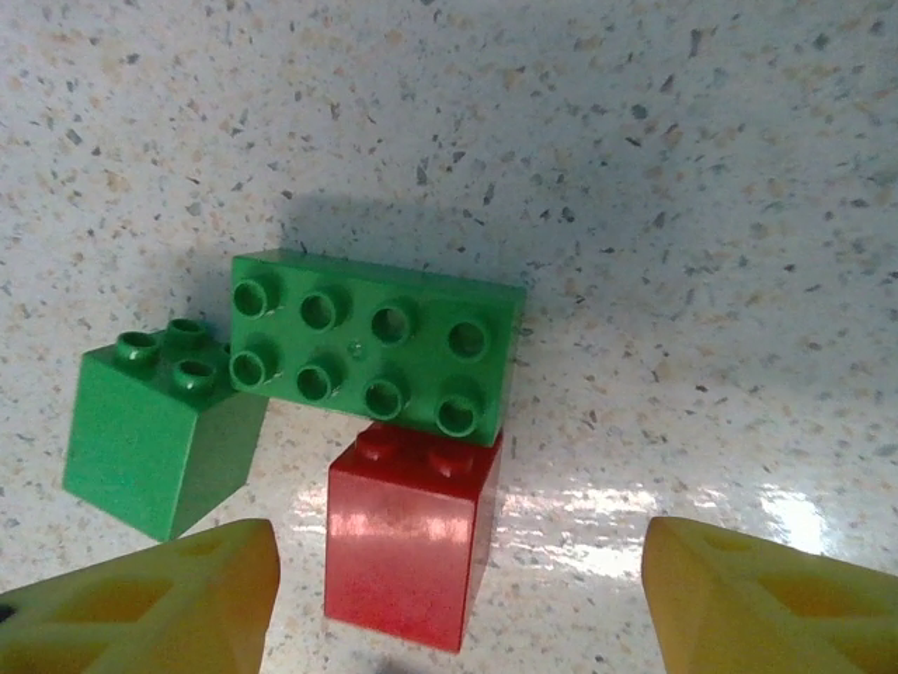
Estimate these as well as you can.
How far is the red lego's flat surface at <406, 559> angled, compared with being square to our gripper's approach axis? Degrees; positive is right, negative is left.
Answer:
-14
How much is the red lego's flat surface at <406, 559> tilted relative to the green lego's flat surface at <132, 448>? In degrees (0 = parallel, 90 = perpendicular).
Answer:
1°
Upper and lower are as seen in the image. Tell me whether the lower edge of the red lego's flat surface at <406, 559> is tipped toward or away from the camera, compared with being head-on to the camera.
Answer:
away
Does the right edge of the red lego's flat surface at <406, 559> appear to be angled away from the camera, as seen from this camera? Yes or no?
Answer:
no
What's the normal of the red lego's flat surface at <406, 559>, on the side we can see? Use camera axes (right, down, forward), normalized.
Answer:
x=-0.24, y=0.22, z=-0.94
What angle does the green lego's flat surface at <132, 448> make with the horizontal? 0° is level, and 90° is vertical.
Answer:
0°
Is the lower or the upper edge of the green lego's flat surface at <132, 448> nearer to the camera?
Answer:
upper
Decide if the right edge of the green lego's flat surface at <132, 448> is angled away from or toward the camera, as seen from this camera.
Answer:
toward
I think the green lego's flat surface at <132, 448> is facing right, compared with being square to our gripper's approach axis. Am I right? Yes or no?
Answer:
no
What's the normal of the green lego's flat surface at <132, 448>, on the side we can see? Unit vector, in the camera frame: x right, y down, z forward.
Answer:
x=-0.25, y=0.22, z=-0.94
